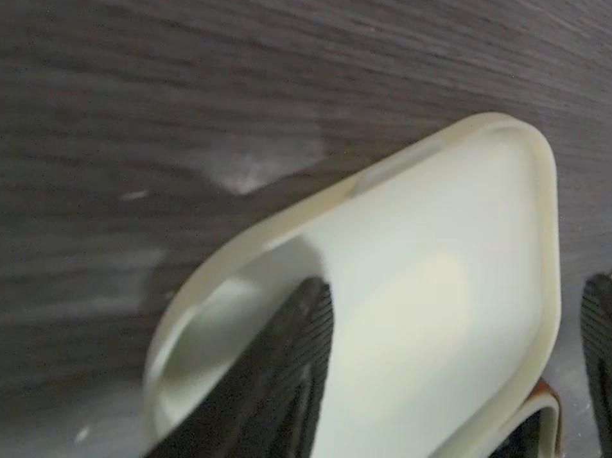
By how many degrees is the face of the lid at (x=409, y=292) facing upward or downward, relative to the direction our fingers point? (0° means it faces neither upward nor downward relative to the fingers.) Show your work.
Normal (right, down, forward): (0.34, 0.55, -0.76)
Fingers: (0.24, -0.72, 0.65)
Result: 6 deg up
